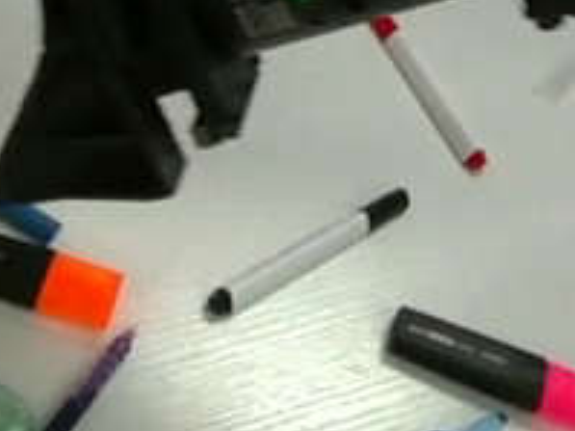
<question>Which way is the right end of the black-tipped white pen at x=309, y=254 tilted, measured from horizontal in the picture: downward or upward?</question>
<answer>upward</answer>
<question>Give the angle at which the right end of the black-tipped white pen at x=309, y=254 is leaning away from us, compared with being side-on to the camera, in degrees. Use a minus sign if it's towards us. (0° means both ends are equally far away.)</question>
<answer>31</answer>
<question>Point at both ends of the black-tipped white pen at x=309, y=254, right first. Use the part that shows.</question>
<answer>x=407, y=197 and x=207, y=312</answer>
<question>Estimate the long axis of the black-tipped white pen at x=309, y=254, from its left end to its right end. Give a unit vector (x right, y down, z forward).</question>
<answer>[0.76, -0.39, 0.51]</answer>
